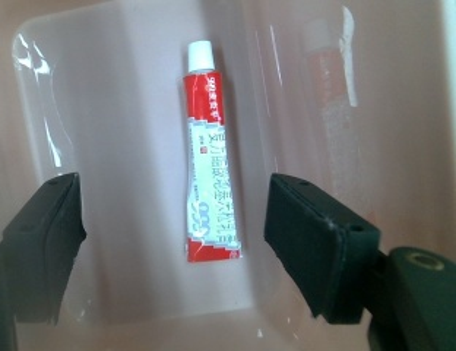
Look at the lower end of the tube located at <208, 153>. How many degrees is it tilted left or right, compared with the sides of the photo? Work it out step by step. Ends: lower <214, 262>; upper <201, 41>
Result: 4 degrees right
